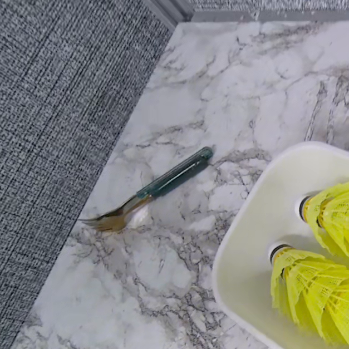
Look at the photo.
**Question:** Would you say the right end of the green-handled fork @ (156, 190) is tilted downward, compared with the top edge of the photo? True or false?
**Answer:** false

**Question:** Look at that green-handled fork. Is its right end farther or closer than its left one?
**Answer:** closer

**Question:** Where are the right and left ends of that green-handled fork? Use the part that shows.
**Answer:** (212, 150) and (94, 233)

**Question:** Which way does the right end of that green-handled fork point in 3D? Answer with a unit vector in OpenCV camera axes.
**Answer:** [0.71, -0.54, -0.45]

